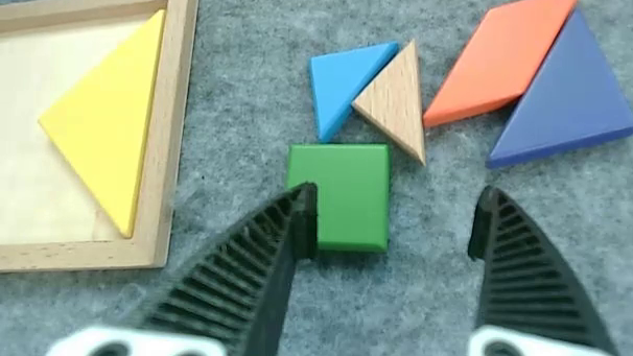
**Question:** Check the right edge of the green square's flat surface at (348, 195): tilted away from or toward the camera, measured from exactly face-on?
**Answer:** Toward

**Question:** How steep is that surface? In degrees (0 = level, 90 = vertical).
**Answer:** 2°

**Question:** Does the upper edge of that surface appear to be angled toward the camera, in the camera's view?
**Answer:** Nope

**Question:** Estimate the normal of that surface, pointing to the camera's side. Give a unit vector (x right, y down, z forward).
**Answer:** [-0.23, -0.27, -0.93]

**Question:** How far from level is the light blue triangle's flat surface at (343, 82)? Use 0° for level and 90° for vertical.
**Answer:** 2°

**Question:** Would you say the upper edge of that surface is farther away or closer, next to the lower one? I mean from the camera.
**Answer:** Farther away

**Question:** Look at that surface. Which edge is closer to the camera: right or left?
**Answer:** Right

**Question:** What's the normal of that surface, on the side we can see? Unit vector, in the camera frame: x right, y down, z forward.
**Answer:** [-0.22, -0.25, -0.94]

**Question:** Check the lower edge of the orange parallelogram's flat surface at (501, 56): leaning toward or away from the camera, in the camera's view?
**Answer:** Toward

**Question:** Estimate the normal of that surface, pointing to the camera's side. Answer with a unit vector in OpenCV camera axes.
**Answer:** [-0.26, -0.26, -0.93]

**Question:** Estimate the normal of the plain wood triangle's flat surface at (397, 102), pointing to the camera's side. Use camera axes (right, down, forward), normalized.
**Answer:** [-0.29, -0.27, -0.92]

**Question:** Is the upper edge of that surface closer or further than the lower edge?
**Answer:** Further

